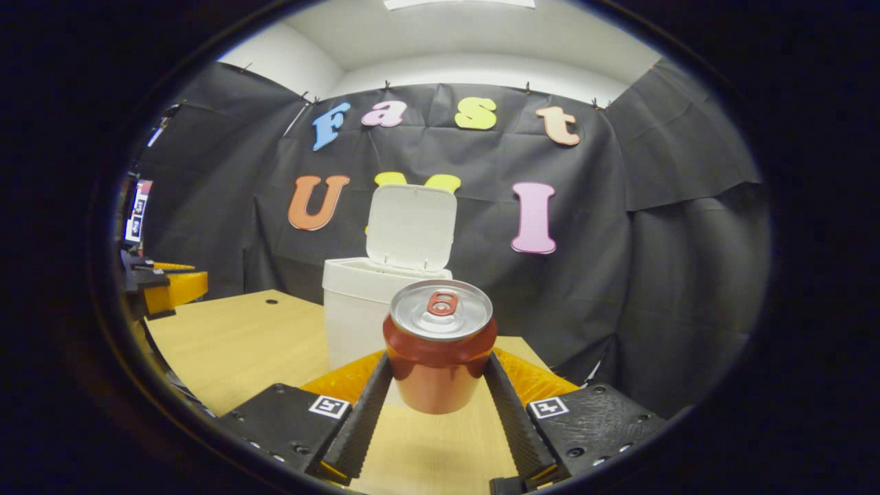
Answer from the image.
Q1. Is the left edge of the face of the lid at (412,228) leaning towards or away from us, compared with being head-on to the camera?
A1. Away from us.

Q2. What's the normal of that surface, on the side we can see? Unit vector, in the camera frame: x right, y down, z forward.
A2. [-0.08, 0.12, -0.99]

